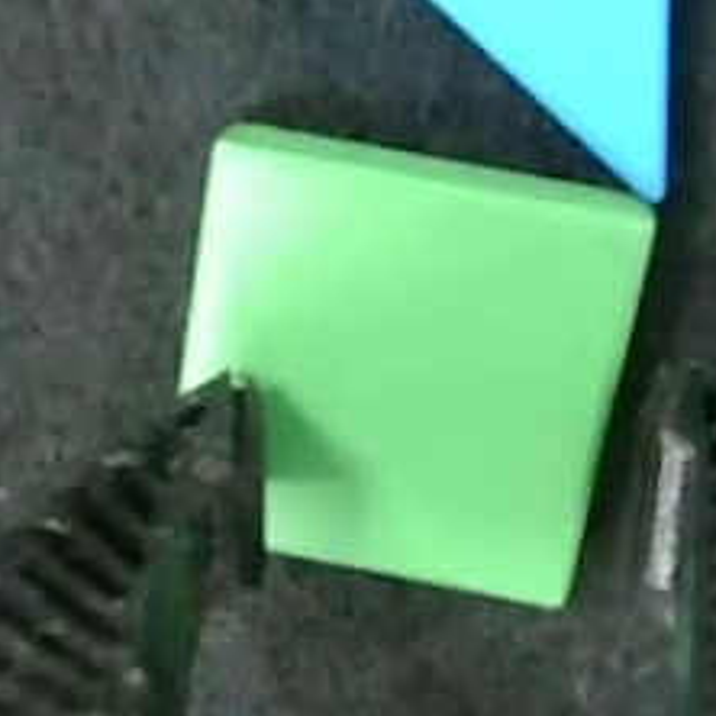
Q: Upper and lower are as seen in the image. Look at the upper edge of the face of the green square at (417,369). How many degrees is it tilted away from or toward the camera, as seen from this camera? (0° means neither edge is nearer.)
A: 19 degrees toward the camera.
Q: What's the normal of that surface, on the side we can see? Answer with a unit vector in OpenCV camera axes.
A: [-0.03, 0.31, -0.95]
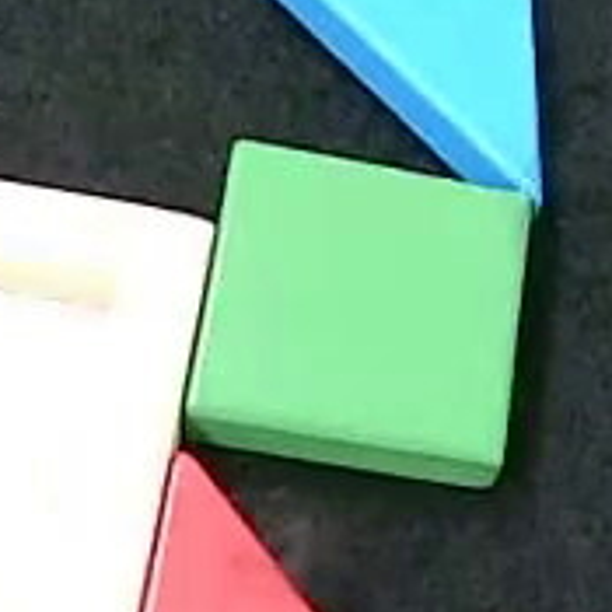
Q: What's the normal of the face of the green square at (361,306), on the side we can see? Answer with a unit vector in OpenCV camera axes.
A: [0.05, -0.46, -0.89]
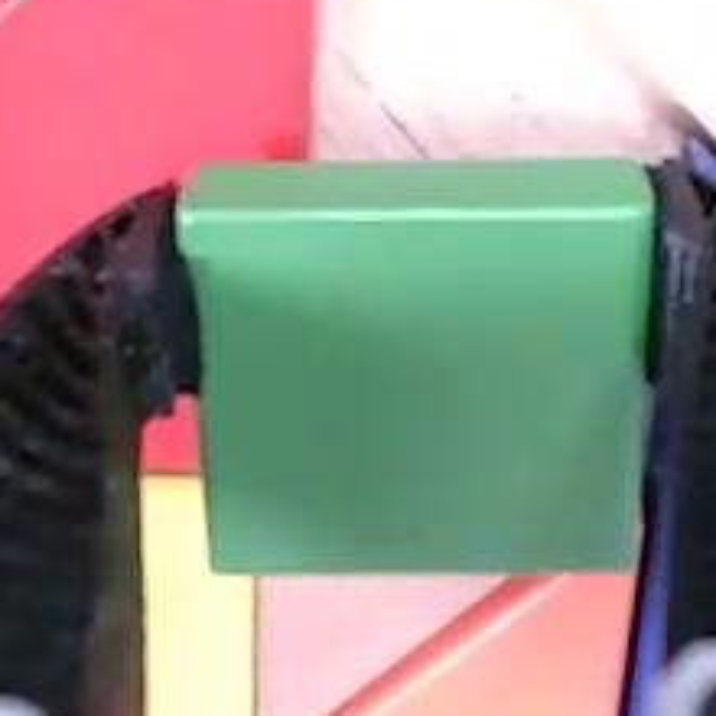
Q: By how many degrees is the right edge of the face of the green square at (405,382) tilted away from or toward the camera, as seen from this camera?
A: 2 degrees toward the camera.
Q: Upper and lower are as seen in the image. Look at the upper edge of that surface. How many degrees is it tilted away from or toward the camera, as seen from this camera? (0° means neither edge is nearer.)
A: 35 degrees toward the camera.
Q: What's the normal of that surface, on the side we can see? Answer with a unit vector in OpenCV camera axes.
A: [-0.06, 0.56, -0.82]
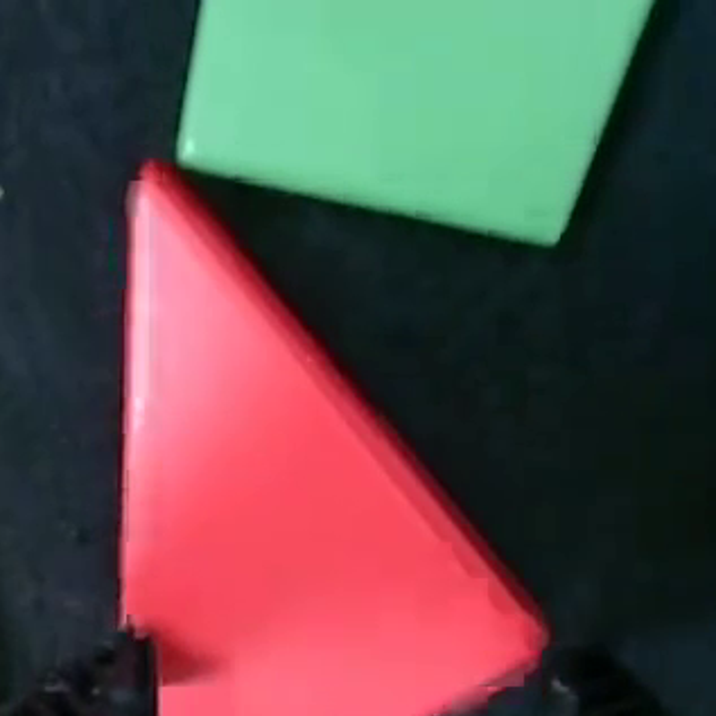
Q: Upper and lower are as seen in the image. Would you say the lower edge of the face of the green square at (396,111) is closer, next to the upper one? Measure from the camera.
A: No.
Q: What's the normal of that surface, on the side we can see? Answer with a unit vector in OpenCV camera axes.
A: [0.07, 0.40, -0.91]
